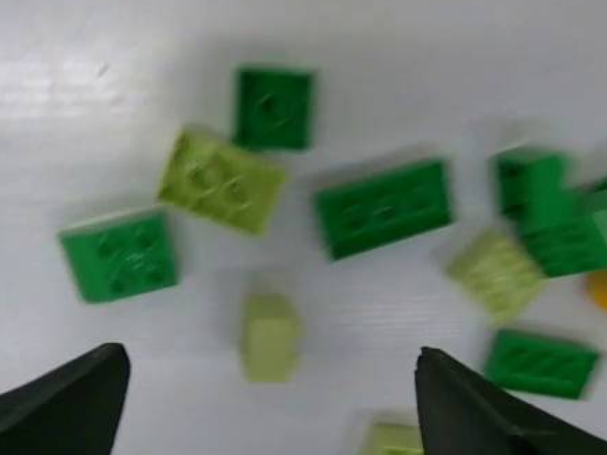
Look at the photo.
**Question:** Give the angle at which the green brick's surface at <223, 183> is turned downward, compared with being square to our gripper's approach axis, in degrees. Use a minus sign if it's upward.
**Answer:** -27

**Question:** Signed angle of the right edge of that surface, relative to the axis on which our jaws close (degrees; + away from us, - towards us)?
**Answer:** 8

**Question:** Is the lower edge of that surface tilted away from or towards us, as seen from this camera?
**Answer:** Away.

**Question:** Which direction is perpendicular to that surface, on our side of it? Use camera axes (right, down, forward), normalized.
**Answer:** [0.16, 0.28, -0.95]

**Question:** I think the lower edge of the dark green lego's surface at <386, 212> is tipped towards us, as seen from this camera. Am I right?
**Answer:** No.

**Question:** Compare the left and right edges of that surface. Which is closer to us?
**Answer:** Left.

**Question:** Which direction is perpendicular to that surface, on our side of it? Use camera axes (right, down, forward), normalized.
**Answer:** [0.18, 0.21, -0.96]

